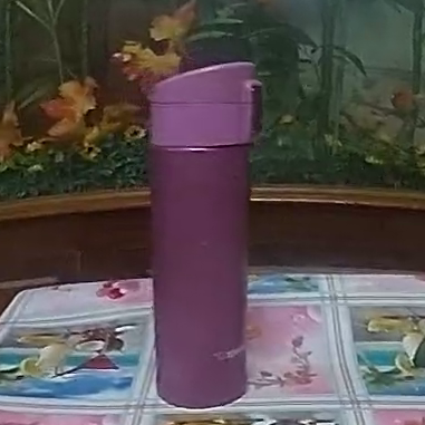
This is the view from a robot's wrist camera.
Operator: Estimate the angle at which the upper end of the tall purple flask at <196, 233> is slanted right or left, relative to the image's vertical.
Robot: 1 degree left
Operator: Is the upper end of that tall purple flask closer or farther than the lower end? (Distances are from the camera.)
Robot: Closer
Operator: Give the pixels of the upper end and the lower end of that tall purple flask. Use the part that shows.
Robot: <197, 62> and <202, 407>
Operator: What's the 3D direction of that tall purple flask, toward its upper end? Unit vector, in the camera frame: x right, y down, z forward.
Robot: (-0.02, -0.98, -0.22)
